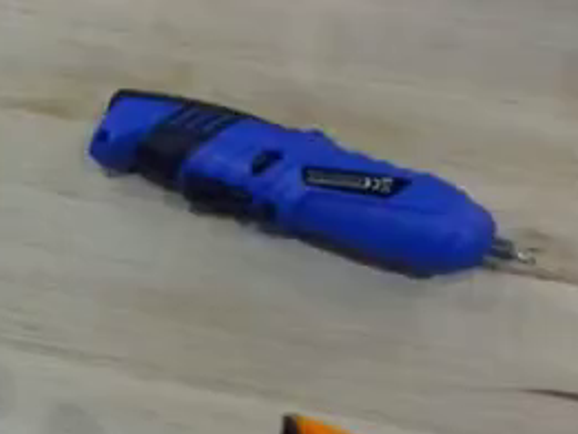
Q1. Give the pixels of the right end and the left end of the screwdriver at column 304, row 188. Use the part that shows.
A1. column 529, row 268 and column 99, row 115

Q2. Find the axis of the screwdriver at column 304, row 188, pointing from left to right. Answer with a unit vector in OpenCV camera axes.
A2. x=0.93, y=0.37, z=-0.01

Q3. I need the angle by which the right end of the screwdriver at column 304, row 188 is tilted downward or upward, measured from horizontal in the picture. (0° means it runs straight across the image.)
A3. 20 deg downward.

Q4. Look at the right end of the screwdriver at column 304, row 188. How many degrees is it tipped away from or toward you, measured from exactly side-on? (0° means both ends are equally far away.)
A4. 1 deg toward me.

